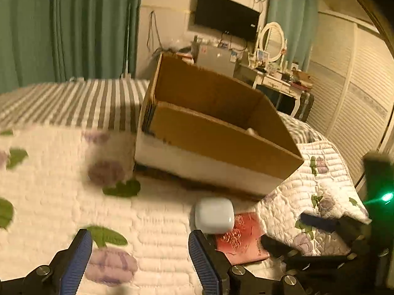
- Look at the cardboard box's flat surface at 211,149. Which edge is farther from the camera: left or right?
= The right edge.
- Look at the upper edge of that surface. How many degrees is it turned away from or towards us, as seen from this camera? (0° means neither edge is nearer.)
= Towards us by 42°.
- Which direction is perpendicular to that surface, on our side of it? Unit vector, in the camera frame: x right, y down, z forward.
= x=0.08, y=0.66, z=-0.75
